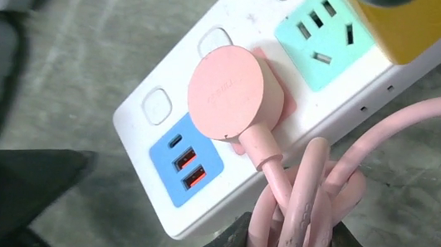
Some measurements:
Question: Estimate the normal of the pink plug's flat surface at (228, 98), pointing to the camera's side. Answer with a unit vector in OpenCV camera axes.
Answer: x=-0.56, y=-0.17, z=-0.81

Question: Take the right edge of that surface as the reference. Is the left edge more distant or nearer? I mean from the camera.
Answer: more distant

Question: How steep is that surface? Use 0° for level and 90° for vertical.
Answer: 11 deg

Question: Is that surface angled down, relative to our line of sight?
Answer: no

